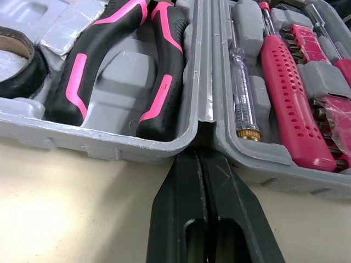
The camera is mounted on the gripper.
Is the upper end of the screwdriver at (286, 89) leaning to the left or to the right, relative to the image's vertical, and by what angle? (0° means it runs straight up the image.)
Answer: 18° left.
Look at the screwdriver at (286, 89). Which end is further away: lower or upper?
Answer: Upper.
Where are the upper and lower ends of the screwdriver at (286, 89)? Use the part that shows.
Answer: (258, 3) and (312, 174)
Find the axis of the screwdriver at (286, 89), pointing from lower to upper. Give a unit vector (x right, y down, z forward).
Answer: x=0.08, y=-0.81, z=0.58
